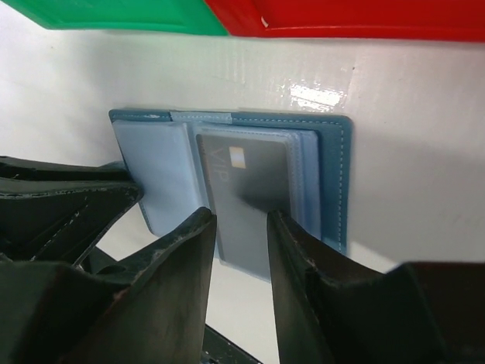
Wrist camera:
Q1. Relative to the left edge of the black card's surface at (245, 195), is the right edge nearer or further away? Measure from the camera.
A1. nearer

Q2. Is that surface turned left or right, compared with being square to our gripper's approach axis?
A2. left

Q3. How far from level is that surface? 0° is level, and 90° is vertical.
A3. 1°

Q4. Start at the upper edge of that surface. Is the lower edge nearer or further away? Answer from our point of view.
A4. further away

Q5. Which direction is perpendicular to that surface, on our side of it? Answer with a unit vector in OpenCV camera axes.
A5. x=-0.54, y=0.44, z=-0.72

